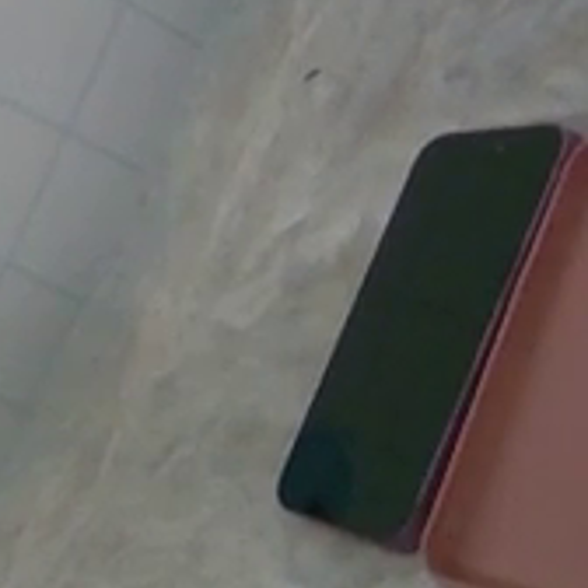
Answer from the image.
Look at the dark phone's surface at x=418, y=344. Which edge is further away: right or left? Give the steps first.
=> Normal (right, down, forward): x=-0.77, y=-0.42, z=-0.47
Result: Left.
